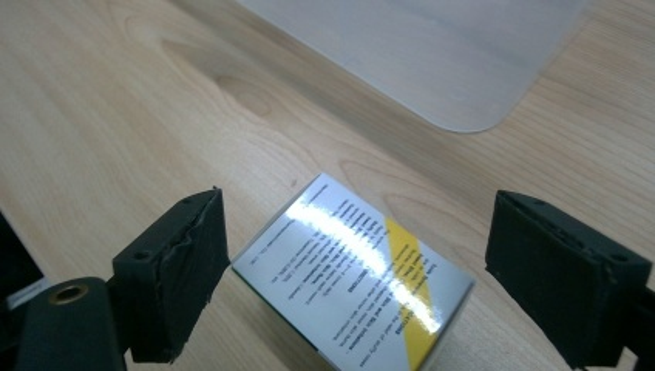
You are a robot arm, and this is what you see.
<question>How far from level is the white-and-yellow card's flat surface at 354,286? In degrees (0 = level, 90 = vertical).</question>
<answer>2 degrees</answer>
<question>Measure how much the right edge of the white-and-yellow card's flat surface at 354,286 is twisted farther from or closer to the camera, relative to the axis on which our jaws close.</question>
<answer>1 degree closer</answer>
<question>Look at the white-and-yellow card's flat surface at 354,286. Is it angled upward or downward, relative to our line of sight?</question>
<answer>up</answer>
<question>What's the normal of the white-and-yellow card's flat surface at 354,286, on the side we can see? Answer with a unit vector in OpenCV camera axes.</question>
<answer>x=-0.02, y=-0.48, z=-0.88</answer>
